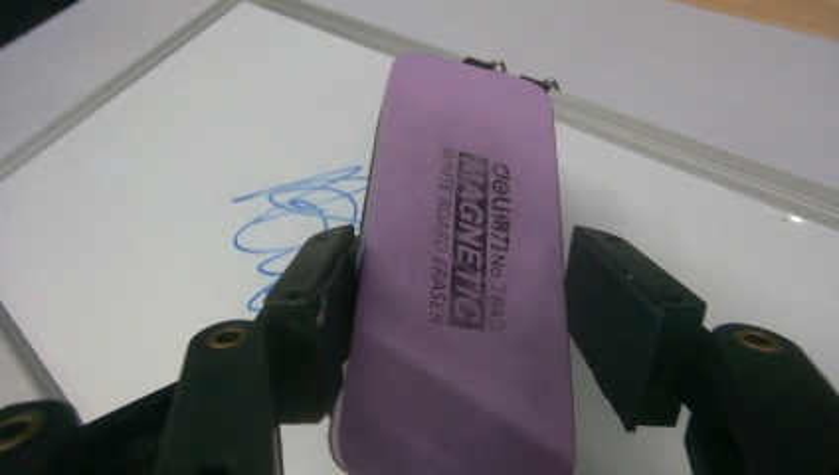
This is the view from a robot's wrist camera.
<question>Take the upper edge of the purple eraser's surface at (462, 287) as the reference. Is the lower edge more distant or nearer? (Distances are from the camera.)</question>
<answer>nearer</answer>
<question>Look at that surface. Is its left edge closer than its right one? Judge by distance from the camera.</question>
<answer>yes</answer>
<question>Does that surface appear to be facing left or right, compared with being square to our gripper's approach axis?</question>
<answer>right</answer>
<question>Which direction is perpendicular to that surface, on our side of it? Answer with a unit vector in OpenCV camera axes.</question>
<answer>[0.13, -0.39, -0.91]</answer>
